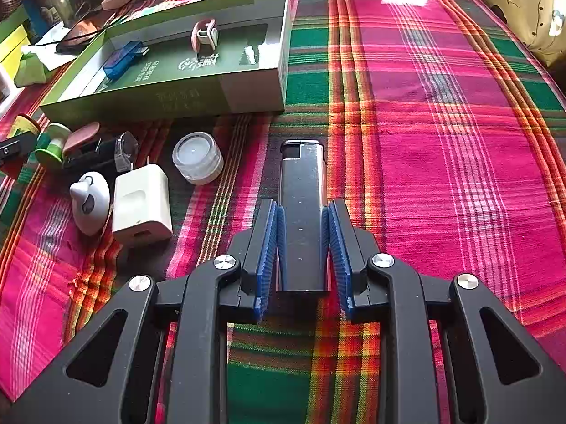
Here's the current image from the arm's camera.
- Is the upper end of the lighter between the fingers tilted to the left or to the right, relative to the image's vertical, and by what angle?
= Left by 1 deg
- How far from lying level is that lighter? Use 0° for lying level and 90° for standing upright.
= 3 deg
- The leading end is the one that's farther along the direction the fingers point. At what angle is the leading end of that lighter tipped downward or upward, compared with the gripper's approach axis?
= Up by 38 deg
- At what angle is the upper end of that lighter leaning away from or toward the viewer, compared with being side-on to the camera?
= Away by 23 deg
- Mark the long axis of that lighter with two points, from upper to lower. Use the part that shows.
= (302, 140) and (304, 293)
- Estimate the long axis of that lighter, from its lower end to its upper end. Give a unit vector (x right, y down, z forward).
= (0.02, -0.93, 0.38)
